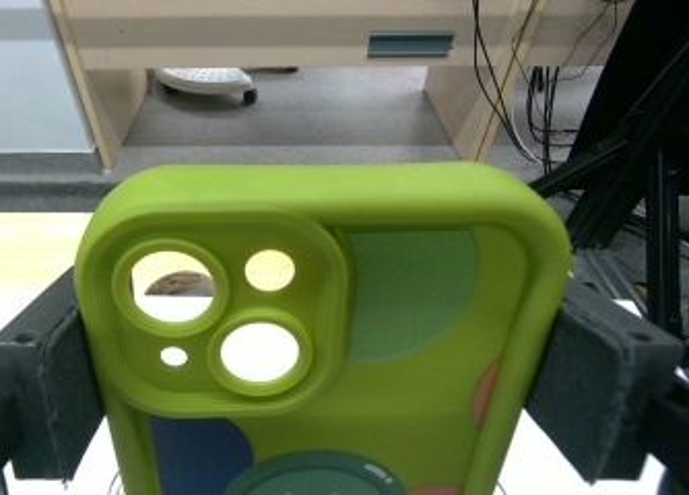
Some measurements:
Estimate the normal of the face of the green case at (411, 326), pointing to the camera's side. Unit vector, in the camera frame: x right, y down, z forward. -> x=0.18, y=0.43, z=-0.88
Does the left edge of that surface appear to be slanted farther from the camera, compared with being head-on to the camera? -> No.
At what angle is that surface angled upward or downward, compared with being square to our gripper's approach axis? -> Downward by 7 degrees.
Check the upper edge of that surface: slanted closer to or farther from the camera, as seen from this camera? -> Closer to the camera.
